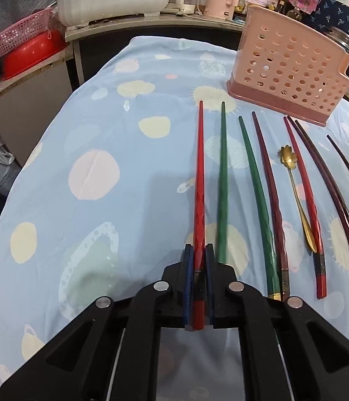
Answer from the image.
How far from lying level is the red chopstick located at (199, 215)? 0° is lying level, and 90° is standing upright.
4 degrees
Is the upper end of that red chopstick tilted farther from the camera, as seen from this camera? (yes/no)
yes
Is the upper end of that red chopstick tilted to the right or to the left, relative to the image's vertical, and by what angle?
0 degrees
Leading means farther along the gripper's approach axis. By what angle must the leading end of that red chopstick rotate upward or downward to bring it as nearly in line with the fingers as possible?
turn it 41 degrees downward
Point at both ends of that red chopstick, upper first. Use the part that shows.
(200, 101) and (198, 329)
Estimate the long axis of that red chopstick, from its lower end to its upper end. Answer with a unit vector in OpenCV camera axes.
(0.08, -0.83, 0.55)
